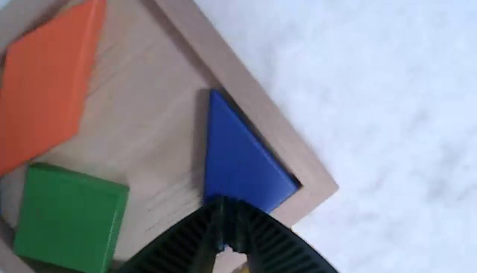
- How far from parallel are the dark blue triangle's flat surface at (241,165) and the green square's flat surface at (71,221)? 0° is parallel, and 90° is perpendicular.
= 1 degree
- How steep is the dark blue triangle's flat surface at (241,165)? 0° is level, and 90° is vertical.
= 1 degree
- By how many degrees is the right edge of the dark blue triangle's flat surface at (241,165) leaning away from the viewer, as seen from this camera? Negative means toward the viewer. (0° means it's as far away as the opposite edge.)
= 0
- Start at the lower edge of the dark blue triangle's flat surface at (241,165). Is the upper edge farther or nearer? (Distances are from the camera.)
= nearer
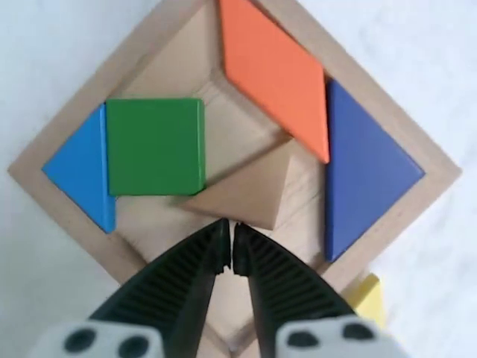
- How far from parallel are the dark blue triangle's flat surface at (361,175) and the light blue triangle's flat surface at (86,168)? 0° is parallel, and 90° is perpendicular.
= 3 degrees
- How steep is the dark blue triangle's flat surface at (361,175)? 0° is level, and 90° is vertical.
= 3 degrees
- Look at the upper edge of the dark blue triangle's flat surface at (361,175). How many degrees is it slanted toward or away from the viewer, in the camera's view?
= toward the viewer by 3 degrees
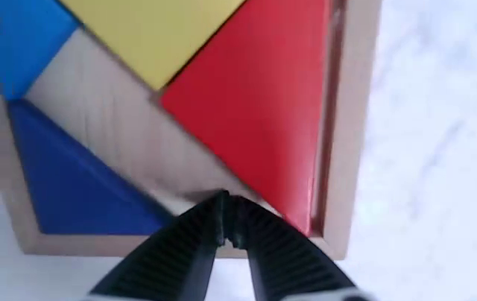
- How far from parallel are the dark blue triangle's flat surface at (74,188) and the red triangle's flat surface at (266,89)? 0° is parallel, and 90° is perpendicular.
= 1 degree
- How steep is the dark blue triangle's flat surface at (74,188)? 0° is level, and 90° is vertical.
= 0 degrees
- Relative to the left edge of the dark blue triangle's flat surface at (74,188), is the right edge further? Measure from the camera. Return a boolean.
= false
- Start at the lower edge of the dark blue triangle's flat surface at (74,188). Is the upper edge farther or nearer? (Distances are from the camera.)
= nearer
